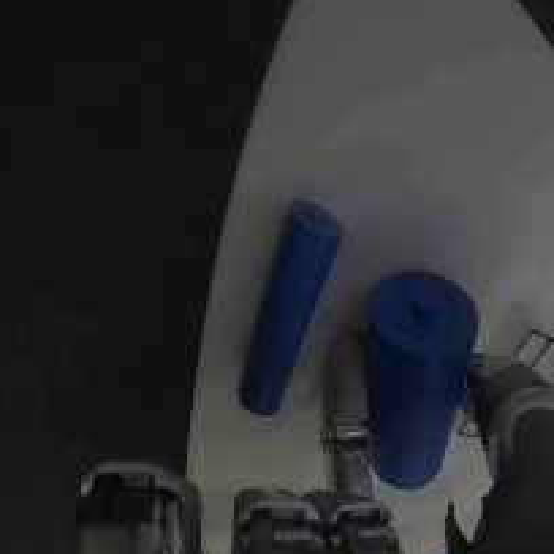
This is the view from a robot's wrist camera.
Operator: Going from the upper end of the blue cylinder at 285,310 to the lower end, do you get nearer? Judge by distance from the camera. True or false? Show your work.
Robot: Ends: lower 254,413; upper 321,208
Axis, upper to lower (right, down, forward): (-0.32, 0.84, 0.44)
Result: False.
